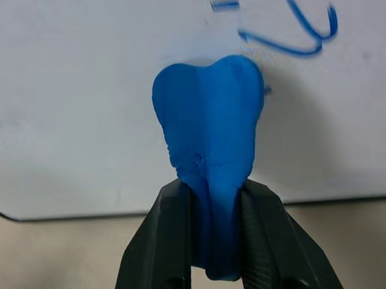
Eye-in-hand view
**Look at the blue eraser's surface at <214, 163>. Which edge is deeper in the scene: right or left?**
The left edge.

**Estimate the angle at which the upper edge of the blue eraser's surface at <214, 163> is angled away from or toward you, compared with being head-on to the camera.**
Away from me by 7°.

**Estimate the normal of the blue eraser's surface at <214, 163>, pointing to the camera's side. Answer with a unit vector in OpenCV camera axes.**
x=-0.22, y=-0.18, z=-0.96

